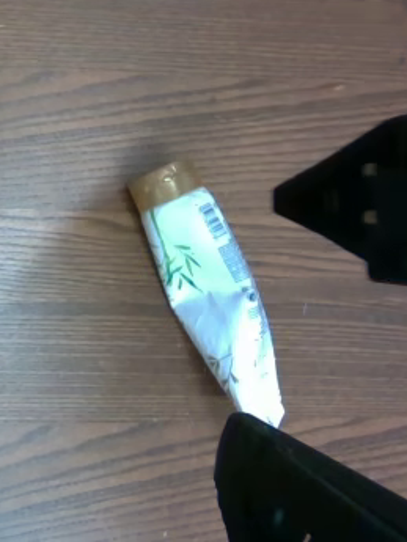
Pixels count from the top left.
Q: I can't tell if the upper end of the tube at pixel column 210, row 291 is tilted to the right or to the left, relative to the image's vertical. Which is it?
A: Left
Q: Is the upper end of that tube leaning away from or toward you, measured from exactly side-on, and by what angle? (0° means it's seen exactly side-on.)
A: 9° toward
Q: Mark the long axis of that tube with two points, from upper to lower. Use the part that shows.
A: column 155, row 170 and column 271, row 427
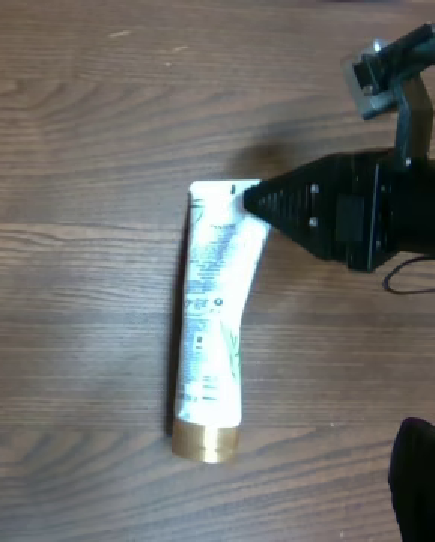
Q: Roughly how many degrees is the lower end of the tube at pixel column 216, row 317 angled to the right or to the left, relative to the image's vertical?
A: 6° left
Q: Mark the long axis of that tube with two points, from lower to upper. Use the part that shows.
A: column 201, row 461 and column 229, row 178
